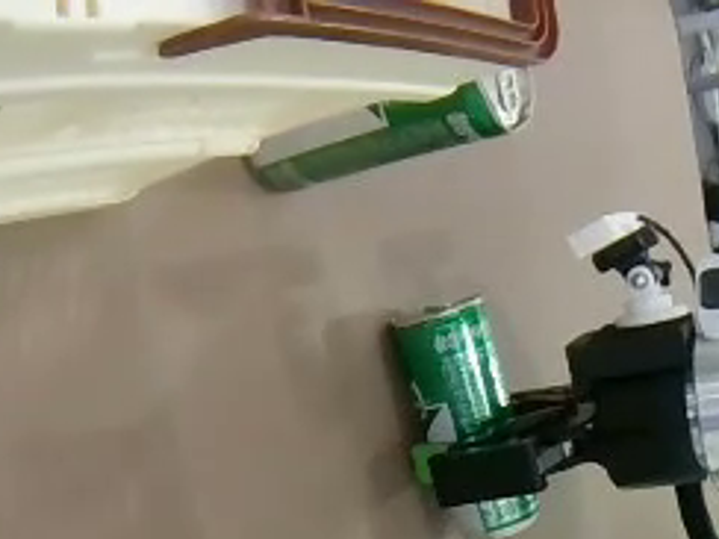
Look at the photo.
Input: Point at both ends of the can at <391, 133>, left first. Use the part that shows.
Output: <250, 174> and <535, 100>
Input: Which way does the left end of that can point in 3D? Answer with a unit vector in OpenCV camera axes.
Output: [-0.79, 0.15, 0.60]
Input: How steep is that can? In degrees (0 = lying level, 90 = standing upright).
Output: 89 degrees
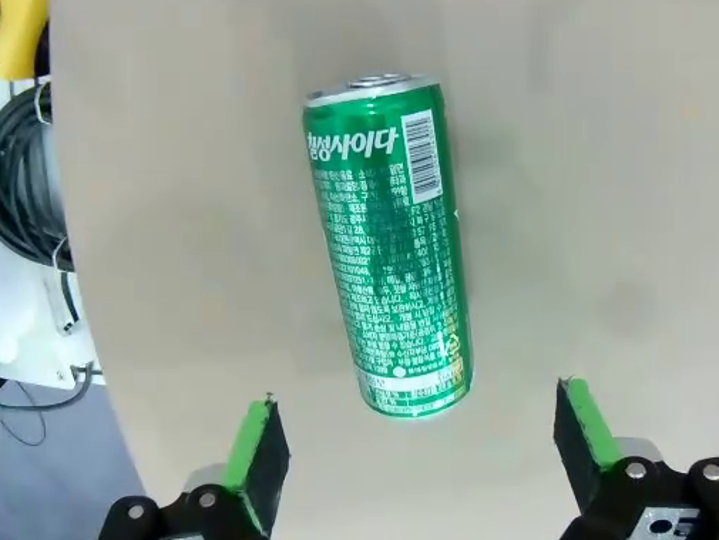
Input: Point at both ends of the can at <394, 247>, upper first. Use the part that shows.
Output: <365, 77> and <426, 417>
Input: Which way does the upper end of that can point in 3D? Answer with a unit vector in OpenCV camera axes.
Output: [-0.19, -0.90, -0.38]
